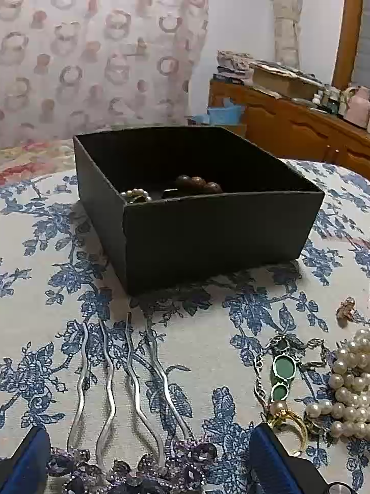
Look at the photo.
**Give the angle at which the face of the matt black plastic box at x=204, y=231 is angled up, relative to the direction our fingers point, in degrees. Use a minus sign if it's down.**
-41

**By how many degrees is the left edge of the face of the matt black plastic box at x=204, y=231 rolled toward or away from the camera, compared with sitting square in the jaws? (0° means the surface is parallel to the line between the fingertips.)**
toward by 21°

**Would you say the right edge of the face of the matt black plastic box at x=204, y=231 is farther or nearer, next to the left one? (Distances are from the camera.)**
farther

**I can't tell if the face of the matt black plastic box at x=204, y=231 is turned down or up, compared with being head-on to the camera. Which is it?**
down

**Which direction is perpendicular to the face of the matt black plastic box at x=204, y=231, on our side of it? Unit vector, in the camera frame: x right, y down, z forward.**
x=0.43, y=0.58, z=-0.69

